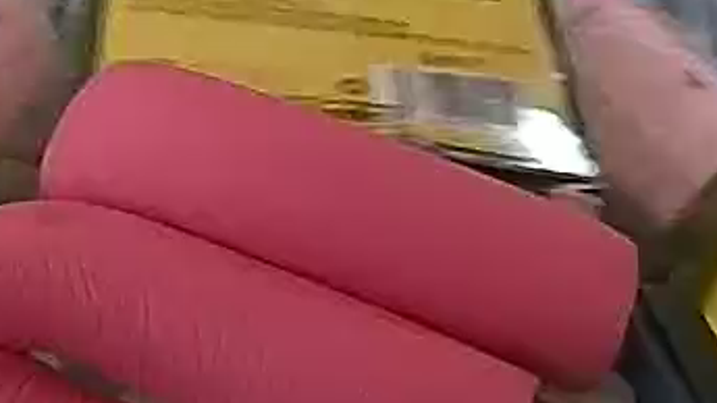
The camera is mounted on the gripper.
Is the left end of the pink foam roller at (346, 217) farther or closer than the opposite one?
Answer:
farther
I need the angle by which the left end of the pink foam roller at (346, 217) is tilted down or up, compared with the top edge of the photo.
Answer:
up by 22 degrees
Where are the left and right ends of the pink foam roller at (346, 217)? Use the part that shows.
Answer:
(66, 98) and (628, 328)
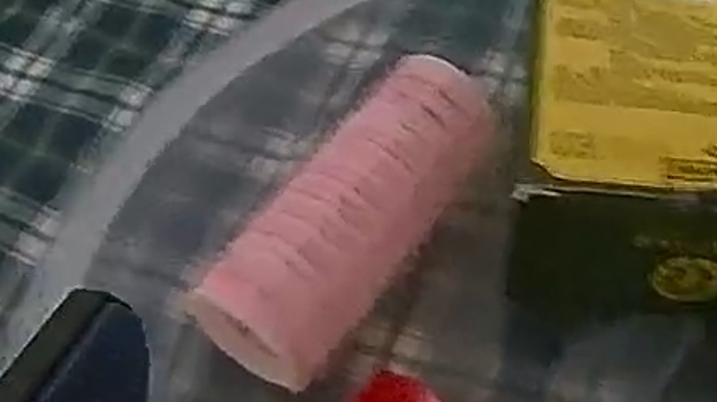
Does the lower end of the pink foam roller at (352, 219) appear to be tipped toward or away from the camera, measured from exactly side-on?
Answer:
toward
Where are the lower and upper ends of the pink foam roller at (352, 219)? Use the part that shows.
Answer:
(238, 363) and (468, 75)
